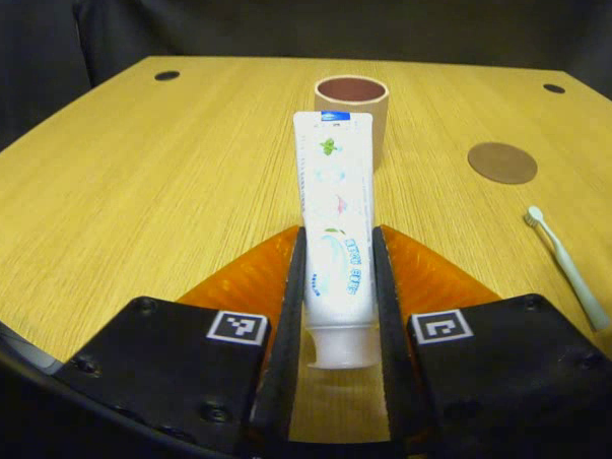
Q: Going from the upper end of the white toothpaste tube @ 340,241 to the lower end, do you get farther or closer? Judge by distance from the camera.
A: Farther.
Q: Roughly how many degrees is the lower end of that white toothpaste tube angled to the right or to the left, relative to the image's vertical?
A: 2° right.
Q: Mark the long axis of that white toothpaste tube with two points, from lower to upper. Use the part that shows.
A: 344,368 and 336,111
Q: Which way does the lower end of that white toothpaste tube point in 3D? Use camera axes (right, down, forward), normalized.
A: (0.01, 1.00, 0.10)
